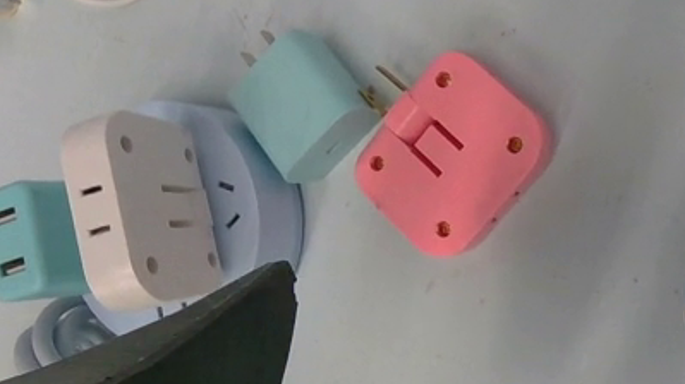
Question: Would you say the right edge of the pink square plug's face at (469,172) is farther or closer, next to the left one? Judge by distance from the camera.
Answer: Closer.

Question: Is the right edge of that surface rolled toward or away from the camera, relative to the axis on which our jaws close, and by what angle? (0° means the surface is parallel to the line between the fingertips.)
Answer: 19° toward.

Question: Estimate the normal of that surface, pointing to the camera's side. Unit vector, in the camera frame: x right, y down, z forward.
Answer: x=-0.54, y=-0.01, z=-0.84

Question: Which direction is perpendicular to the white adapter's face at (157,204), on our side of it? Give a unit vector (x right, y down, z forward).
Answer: x=0.89, y=-0.29, z=-0.35

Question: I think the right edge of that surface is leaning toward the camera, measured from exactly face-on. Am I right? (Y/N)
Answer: N

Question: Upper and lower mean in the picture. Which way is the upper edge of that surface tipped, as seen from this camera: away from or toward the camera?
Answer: Away.

